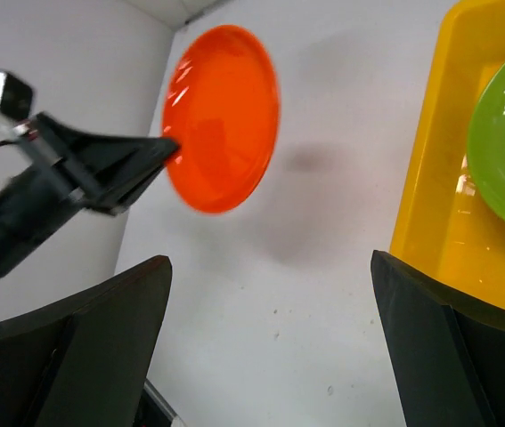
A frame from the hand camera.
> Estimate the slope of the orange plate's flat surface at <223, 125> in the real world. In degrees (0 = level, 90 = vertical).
12 degrees
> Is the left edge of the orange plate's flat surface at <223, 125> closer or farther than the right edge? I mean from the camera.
farther
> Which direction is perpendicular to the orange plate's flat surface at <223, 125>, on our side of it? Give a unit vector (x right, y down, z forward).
[-0.74, 0.01, -0.67]
